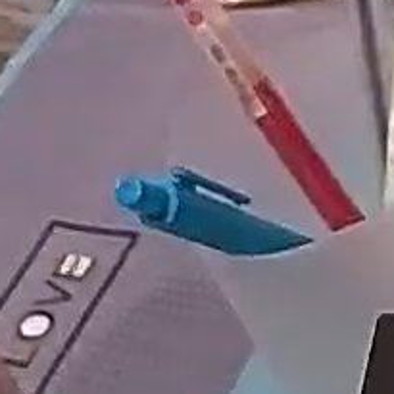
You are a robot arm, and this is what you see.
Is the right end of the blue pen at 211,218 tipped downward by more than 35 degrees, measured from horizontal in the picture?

nope

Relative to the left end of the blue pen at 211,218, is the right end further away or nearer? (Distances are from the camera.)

further away

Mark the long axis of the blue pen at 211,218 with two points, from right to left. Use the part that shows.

308,249 and 115,186

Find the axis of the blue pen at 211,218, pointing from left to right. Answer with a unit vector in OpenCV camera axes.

[0.64, 0.21, 0.74]

